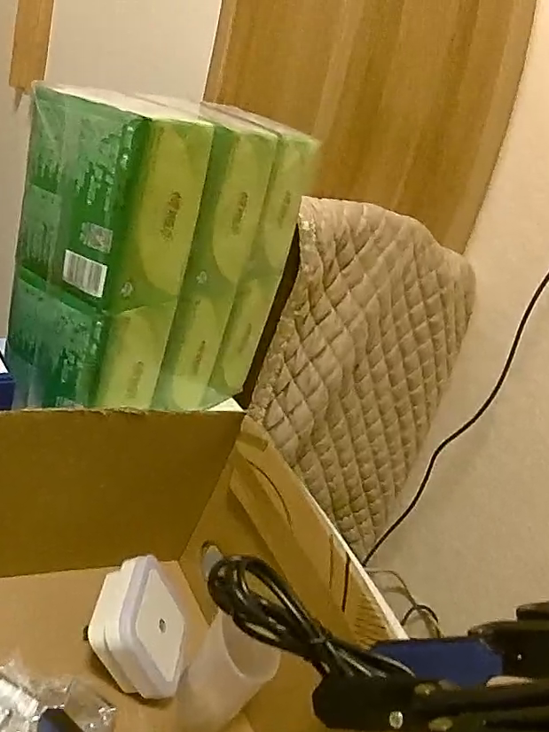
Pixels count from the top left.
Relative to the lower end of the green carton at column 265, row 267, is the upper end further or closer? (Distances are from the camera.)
closer
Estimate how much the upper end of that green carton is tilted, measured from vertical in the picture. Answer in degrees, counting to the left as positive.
-17
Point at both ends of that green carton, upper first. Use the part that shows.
column 303, row 131 and column 219, row 402
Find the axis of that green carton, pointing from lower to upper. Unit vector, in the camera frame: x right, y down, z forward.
x=0.36, y=-0.84, z=-0.40
